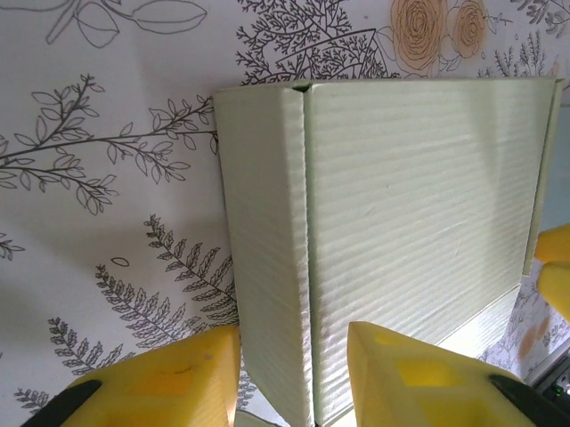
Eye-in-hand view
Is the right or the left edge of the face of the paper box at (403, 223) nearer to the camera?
Left
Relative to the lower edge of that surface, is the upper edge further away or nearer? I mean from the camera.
Nearer
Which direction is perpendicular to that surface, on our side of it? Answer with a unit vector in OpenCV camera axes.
x=0.57, y=0.22, z=-0.79
